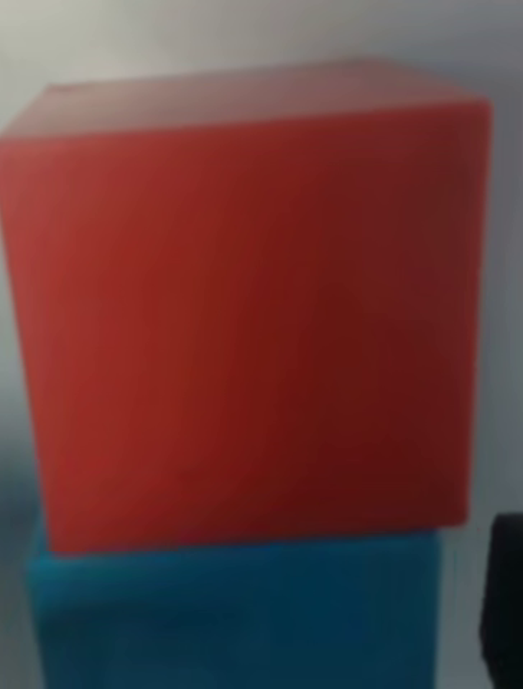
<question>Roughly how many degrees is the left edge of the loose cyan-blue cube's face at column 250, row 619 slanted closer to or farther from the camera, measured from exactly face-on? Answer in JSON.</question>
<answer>{"direction": "closer", "degrees": 8}</answer>
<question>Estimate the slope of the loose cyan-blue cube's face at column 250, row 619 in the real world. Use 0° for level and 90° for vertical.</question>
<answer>1 degree.</answer>
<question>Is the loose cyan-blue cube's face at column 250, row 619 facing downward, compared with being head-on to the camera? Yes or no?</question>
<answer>Yes.</answer>
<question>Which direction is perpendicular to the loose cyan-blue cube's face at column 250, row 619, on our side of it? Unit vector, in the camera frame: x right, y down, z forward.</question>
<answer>(0.12, 0.39, -0.91)</answer>
